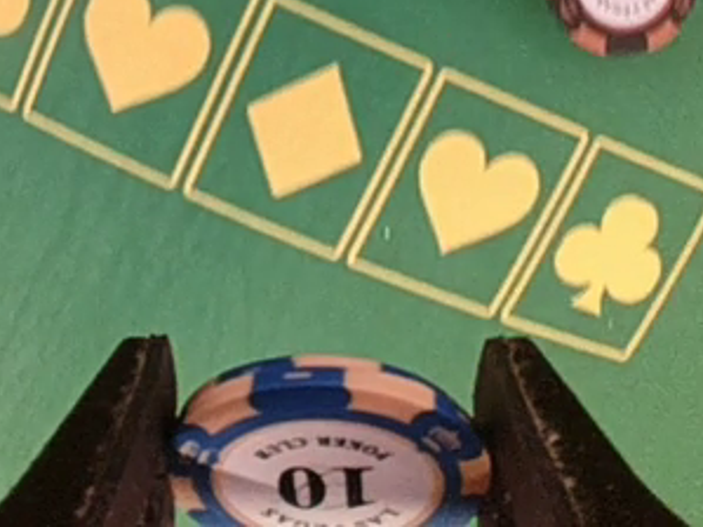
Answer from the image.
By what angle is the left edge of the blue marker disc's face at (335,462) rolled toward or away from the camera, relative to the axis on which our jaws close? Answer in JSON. {"direction": "away", "degrees": 1}
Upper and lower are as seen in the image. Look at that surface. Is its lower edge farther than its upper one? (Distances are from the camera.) yes
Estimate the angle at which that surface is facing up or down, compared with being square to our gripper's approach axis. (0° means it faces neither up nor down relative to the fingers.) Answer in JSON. {"direction": "up", "degrees": 15}
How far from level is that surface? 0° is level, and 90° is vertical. 5°
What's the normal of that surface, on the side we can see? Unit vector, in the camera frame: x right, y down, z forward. [0.01, 0.50, -0.86]
